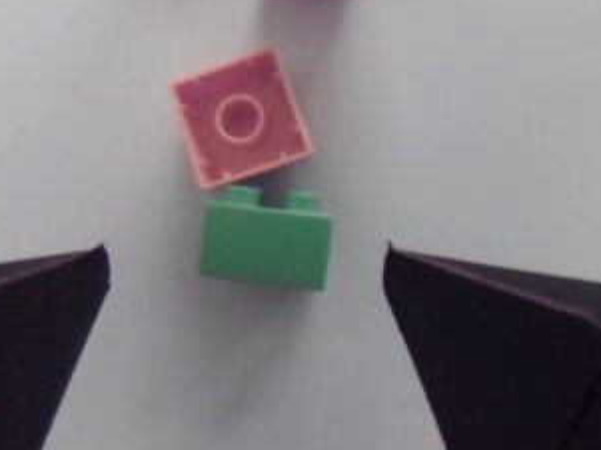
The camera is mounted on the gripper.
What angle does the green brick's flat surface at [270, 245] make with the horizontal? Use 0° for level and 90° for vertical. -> 2 deg.
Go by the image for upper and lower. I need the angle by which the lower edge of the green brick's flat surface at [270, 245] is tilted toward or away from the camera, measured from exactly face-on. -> Away by 7 deg.
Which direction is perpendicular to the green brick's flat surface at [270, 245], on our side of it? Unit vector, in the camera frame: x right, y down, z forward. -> [0.04, 0.08, -1.00]
